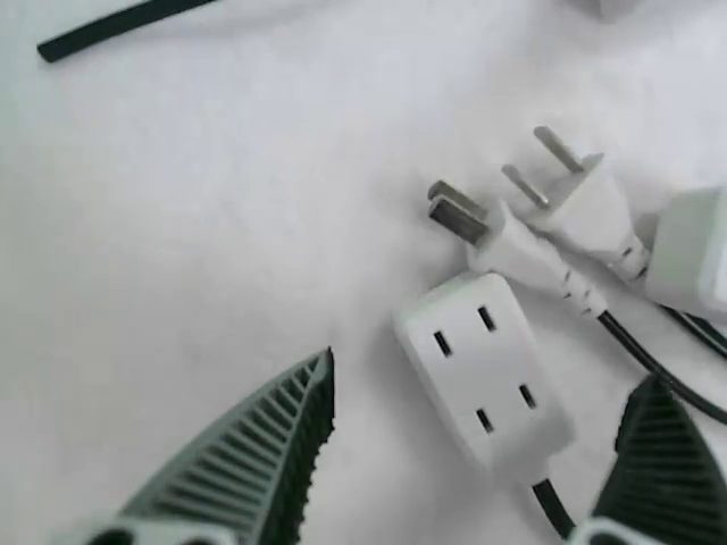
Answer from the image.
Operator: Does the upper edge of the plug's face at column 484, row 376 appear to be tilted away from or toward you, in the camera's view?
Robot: Toward me.
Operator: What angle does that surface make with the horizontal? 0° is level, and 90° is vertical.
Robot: 2°.
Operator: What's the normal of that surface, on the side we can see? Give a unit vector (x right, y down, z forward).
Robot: (0.03, 0.09, -1.00)
